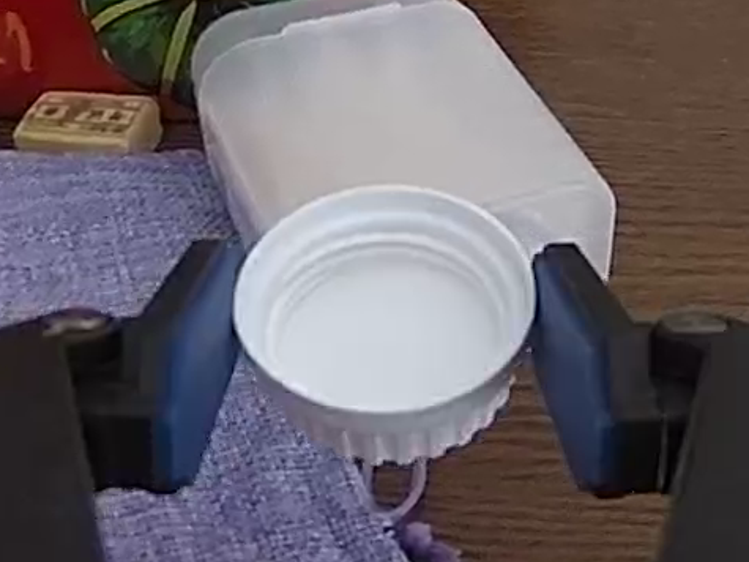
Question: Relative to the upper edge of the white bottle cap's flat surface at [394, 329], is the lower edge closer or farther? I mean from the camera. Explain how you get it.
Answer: Normal (right, down, forward): (0.00, -0.55, -0.84)
Result: Closer

